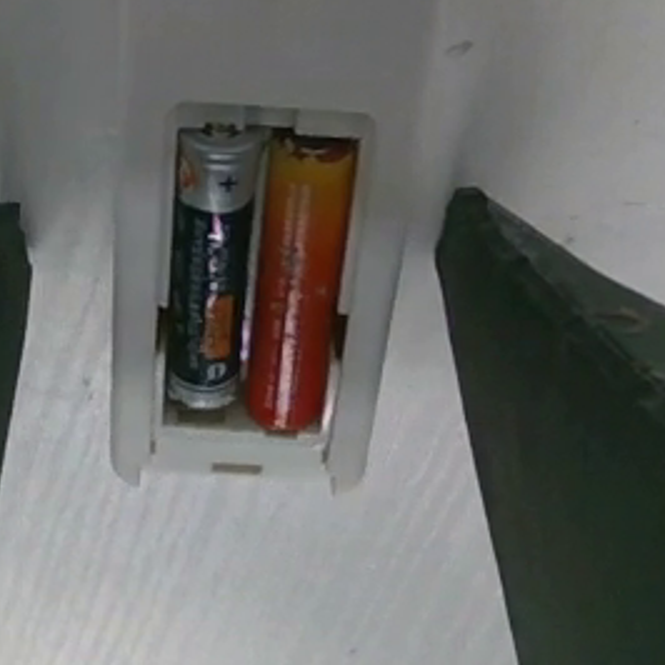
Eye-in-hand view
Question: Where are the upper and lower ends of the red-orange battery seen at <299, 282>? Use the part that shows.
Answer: <315, 137> and <283, 432>

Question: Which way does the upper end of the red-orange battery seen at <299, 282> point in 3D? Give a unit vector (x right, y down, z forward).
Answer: (0.11, -0.78, -0.61)

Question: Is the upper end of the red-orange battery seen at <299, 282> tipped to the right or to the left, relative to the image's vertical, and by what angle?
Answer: to the right by 6°

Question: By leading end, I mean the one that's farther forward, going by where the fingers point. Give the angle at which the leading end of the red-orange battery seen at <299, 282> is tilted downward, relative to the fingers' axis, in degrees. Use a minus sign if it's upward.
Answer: -65

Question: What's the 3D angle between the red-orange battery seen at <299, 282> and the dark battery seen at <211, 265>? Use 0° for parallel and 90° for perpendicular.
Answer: 3°

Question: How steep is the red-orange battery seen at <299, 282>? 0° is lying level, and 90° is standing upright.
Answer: 1°

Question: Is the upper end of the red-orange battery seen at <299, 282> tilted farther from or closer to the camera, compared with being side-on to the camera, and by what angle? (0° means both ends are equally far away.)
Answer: closer to the camera by 36°

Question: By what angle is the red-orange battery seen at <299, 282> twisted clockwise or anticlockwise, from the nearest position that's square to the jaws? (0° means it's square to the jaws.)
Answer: clockwise by 4°

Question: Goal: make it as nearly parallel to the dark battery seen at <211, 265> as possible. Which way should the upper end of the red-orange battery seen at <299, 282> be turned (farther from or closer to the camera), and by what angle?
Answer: turn it closer to the camera by 3°

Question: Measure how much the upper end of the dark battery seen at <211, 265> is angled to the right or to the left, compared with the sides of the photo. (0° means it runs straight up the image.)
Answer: to the right by 4°

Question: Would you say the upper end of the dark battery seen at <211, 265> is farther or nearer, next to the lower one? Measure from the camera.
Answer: nearer

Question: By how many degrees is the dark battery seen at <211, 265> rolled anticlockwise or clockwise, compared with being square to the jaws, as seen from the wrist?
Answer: clockwise by 4°

